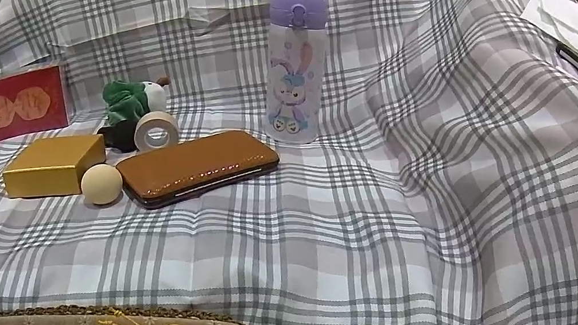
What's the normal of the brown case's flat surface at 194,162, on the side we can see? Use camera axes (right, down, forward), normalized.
[0.13, -0.85, -0.50]

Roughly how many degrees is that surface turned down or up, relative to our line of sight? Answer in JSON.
{"direction": "up", "degrees": 59}

